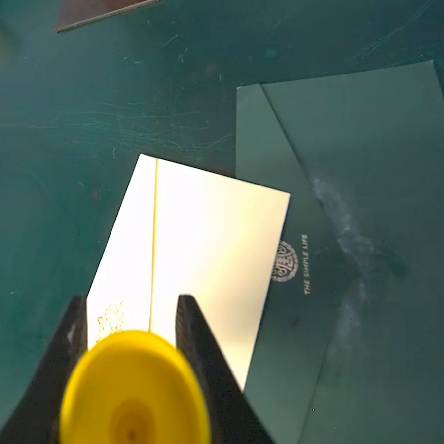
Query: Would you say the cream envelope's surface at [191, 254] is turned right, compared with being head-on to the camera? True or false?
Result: false
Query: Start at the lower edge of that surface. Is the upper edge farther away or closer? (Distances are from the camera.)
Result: farther away
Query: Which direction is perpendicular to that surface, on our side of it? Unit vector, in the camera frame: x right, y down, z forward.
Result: x=-0.22, y=-0.24, z=-0.94
